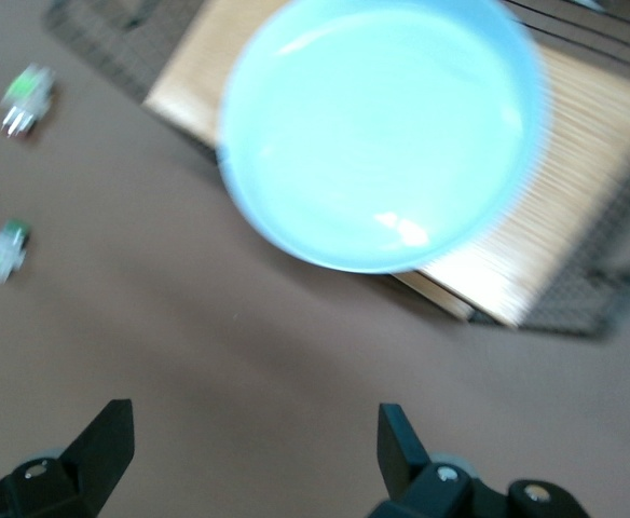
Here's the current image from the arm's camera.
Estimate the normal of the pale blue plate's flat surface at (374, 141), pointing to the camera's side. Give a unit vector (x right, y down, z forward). (-0.18, -0.11, -0.98)
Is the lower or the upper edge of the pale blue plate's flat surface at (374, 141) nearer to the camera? lower
